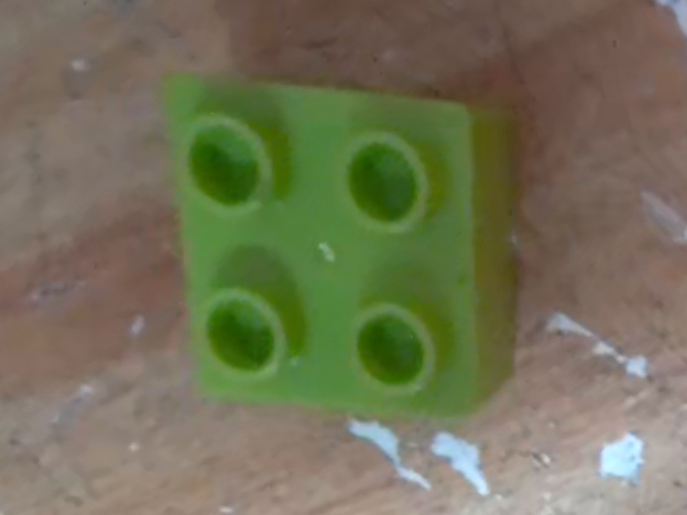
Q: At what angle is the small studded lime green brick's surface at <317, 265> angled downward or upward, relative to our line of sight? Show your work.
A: Normal (right, down, forward): (-0.30, 0.07, -0.95)
Result: 5 degrees down.
